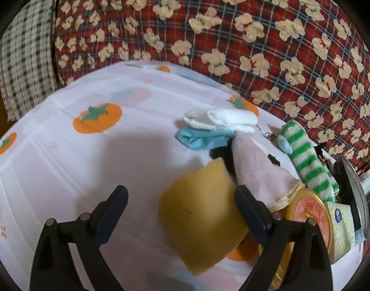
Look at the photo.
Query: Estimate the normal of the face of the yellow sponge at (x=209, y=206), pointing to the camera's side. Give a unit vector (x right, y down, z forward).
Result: x=0.16, y=-0.66, z=-0.74
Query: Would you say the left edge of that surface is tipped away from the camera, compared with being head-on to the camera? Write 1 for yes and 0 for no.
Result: 0
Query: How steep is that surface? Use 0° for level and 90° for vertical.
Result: 4 degrees
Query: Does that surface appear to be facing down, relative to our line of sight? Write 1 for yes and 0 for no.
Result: 0
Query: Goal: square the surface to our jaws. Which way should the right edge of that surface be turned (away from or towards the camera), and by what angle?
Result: turn it 7 degrees towards the camera
